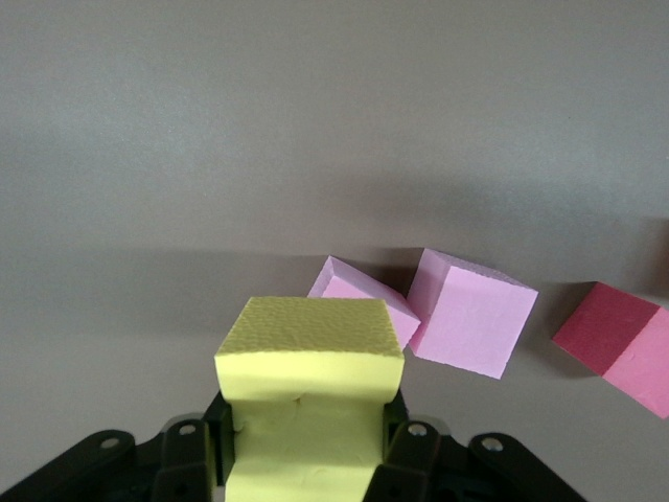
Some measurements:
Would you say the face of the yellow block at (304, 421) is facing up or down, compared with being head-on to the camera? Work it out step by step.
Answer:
Normal (right, down, forward): (0.00, 0.17, -0.99)
Result: Down
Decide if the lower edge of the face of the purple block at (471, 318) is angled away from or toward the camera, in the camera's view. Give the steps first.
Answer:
Normal (right, down, forward): (0.04, 0.19, -0.98)
Result: Away
